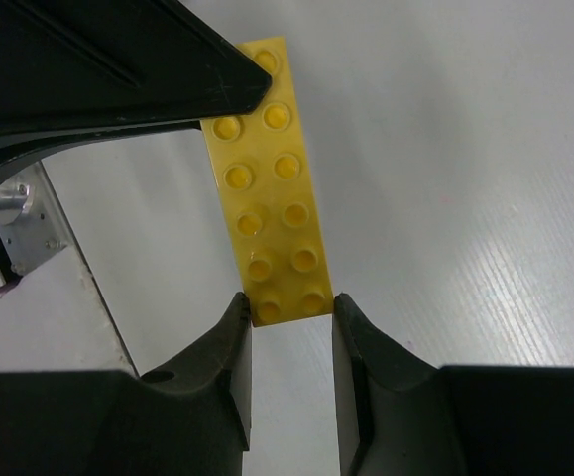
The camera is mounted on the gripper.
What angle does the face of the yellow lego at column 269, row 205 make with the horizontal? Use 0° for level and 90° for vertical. 22°
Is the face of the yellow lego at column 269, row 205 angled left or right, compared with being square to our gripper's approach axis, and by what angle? right by 1°
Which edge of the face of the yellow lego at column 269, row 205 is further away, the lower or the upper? lower
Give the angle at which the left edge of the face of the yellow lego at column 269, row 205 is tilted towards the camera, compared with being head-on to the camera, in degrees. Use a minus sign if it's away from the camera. -4
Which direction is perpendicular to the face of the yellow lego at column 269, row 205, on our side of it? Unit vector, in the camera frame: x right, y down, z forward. [-0.02, 0.25, -0.97]
